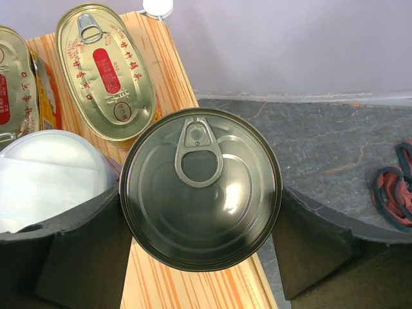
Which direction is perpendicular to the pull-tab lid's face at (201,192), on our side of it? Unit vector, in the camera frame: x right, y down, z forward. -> [0.06, -0.08, -0.99]
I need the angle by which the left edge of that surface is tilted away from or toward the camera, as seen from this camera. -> 3° toward
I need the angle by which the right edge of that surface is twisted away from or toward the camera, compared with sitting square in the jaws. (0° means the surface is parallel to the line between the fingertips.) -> 3° away
